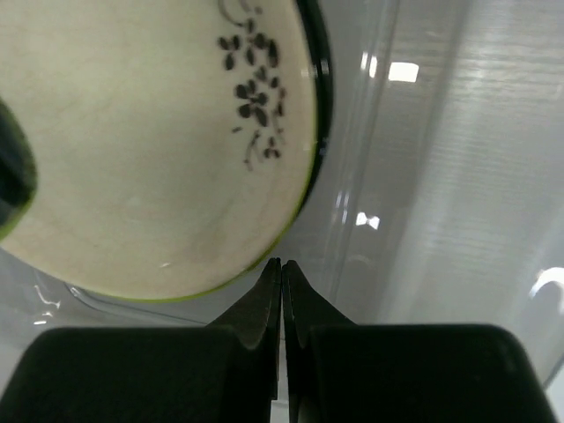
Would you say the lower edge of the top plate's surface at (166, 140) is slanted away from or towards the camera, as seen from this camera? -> Away
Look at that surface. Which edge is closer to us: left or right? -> Right
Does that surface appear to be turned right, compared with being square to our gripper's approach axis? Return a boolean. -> False
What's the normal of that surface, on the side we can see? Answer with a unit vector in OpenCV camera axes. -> (-0.27, 0.39, -0.88)
